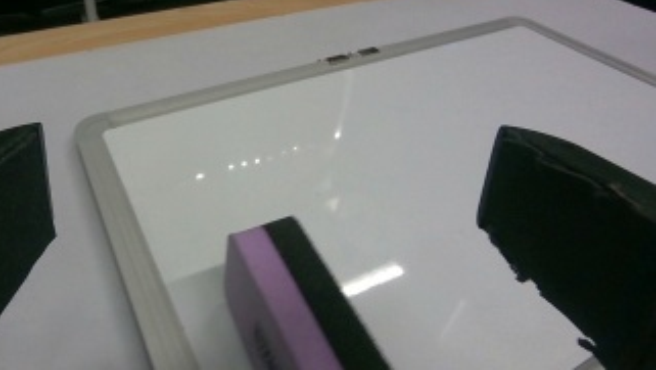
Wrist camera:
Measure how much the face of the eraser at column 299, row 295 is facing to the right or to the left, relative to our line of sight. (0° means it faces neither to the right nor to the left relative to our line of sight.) right by 7°
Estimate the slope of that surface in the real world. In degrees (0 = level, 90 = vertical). 2°
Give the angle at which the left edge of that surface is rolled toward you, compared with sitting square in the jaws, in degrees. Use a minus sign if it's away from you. -1
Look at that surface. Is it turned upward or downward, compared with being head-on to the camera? up
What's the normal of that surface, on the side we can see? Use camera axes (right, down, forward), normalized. (0.13, -0.72, -0.69)
